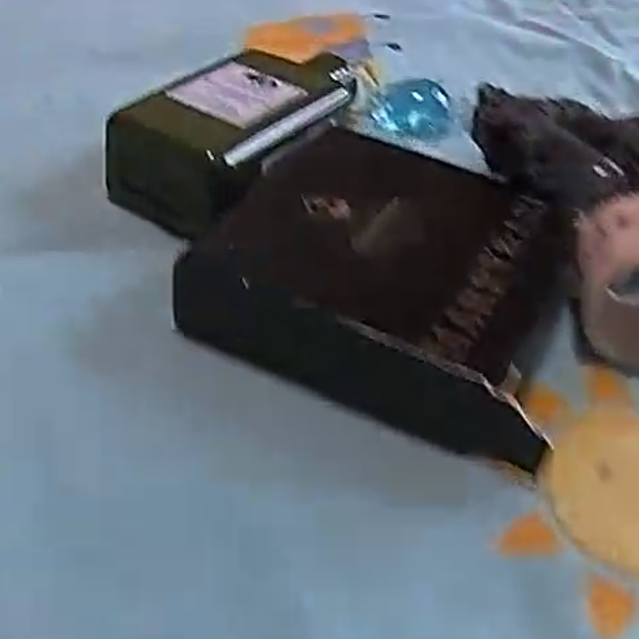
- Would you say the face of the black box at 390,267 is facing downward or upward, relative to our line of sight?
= up
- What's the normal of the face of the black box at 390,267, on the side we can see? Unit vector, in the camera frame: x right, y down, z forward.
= x=0.08, y=-0.74, z=-0.67
